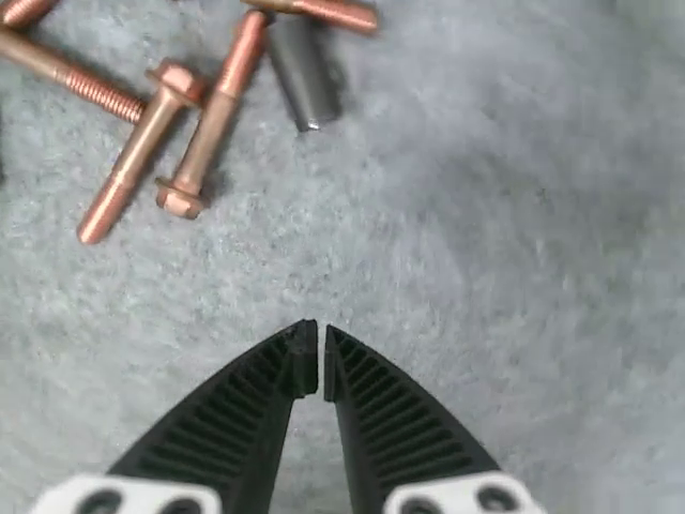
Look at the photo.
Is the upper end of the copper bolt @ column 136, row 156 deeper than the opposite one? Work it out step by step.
Ends: upper column 187, row 70; lower column 85, row 243
Axis, lower to upper (right, down, forward): x=0.59, y=-0.75, z=-0.28
Result: No
